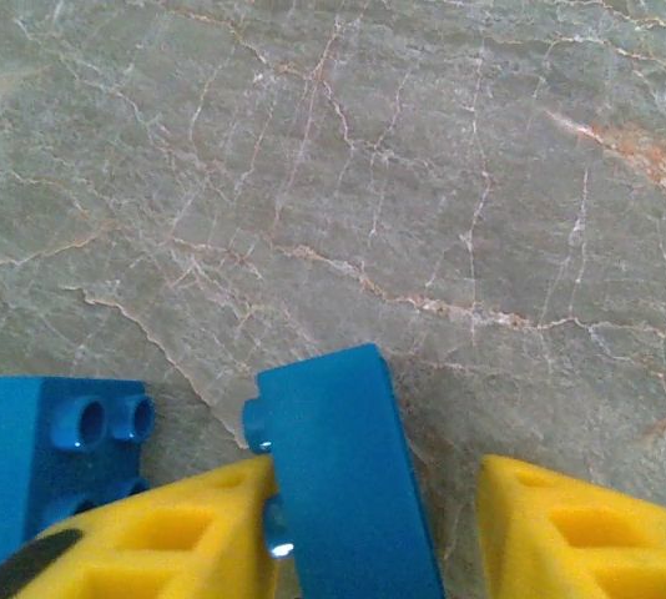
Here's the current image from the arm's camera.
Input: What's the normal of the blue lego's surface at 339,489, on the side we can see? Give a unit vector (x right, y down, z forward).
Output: (-0.14, -0.22, -0.97)
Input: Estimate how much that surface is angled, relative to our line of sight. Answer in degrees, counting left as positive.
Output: 7
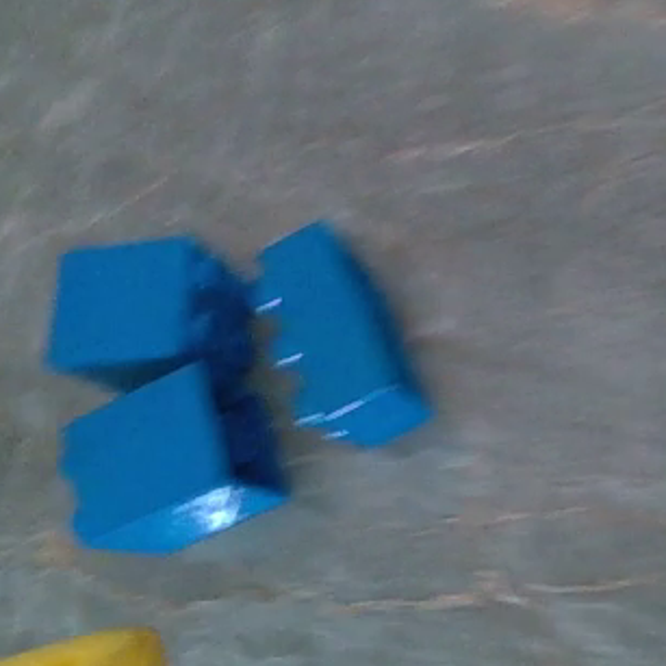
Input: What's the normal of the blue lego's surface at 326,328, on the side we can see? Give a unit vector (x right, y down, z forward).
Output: (-0.42, -0.30, -0.86)
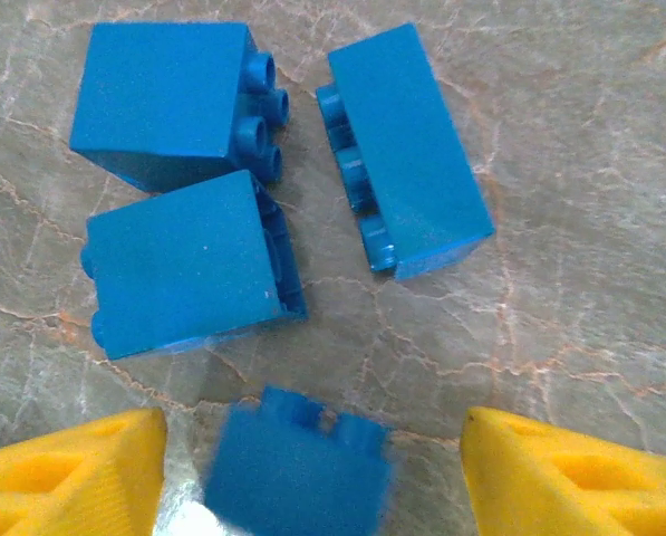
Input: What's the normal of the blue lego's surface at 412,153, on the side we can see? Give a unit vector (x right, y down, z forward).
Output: (-0.13, -0.14, -0.98)
